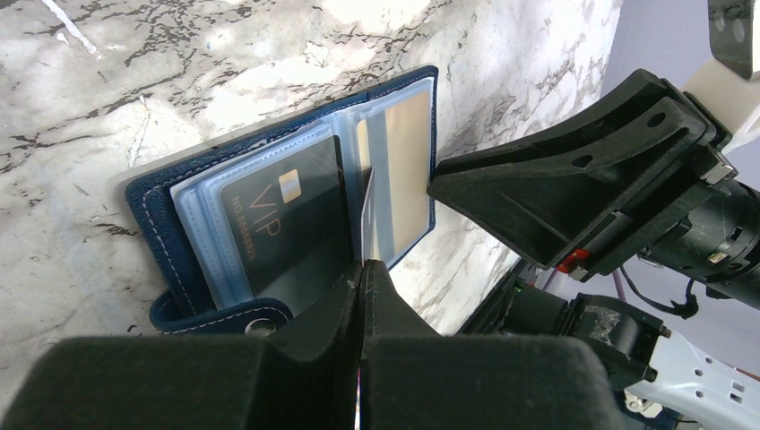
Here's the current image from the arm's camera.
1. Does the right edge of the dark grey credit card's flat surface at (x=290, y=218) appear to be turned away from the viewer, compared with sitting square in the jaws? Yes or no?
yes
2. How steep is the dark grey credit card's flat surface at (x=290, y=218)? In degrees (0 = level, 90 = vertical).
2 degrees
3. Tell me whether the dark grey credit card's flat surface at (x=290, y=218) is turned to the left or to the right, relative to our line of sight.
right
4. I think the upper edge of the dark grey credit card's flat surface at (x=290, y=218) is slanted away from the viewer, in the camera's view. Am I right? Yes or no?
no
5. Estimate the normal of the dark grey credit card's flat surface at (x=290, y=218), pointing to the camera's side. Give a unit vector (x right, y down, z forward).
[0.77, 0.27, -0.57]
